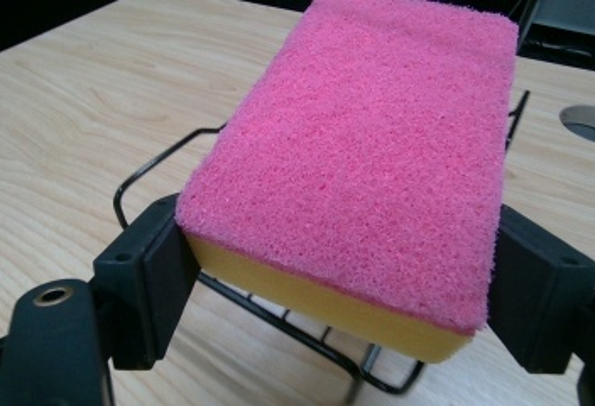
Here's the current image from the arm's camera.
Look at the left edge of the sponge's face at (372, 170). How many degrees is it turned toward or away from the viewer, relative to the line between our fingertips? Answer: 2 degrees away from the viewer.
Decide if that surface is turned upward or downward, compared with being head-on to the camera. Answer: Upward.
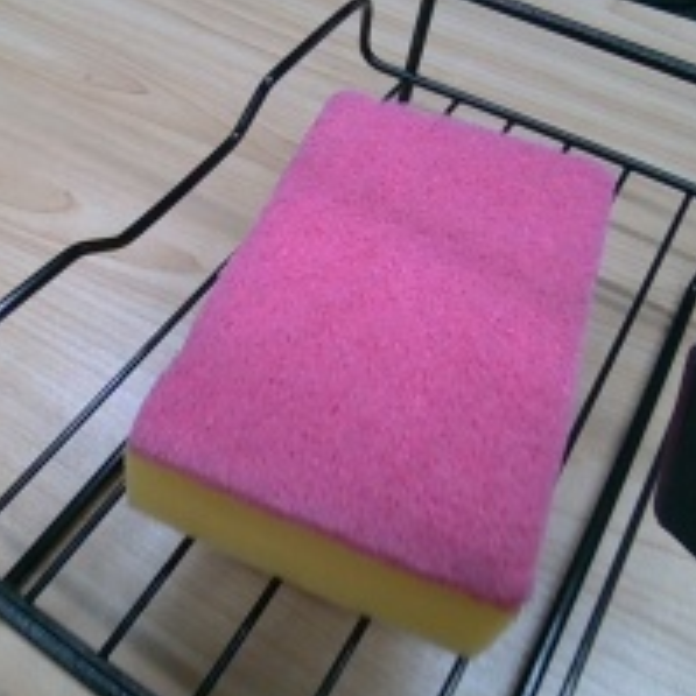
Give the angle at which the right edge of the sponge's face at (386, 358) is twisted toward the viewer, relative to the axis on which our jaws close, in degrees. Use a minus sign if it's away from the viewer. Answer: -1
